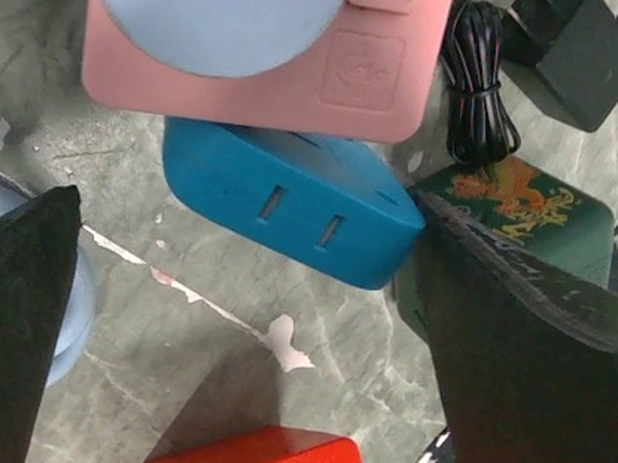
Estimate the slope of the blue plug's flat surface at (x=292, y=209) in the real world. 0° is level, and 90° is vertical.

21 degrees

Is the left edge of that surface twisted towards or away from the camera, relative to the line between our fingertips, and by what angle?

towards the camera by 5 degrees

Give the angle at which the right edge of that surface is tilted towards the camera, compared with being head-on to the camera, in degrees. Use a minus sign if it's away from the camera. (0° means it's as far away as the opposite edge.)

-8

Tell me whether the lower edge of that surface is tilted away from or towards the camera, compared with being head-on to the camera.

away from the camera

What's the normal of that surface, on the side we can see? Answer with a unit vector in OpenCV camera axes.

x=0.14, y=0.53, z=-0.84

